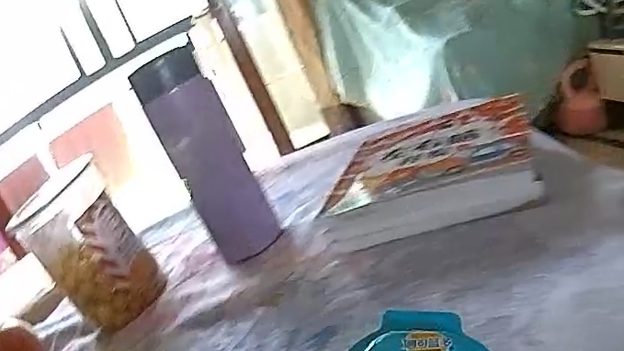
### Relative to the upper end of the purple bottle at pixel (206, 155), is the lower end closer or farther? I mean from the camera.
Farther

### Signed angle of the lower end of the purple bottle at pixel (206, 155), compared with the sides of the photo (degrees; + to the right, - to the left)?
27

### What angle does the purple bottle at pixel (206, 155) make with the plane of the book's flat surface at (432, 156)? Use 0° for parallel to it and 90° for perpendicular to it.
88°

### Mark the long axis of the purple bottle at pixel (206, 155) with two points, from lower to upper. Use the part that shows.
(257, 253) and (158, 56)

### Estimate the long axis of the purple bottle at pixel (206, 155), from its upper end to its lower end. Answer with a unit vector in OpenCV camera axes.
(0.39, 0.88, 0.26)

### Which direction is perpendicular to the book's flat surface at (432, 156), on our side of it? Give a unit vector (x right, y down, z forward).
(-0.41, -0.87, -0.28)

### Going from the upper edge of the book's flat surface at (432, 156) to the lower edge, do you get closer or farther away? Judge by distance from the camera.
Closer

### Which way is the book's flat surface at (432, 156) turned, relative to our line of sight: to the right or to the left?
Left

